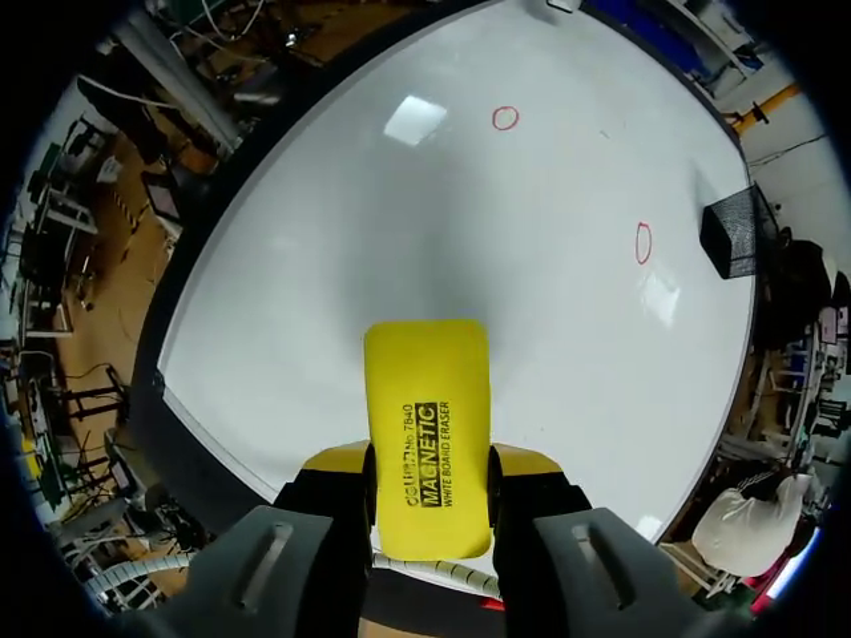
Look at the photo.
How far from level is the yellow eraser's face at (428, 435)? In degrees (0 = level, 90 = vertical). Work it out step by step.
Normal (right, down, forward): x=-0.05, y=-0.21, z=-0.98
Up: x=0.02, y=-0.05, z=-1.00
Result: 10 degrees
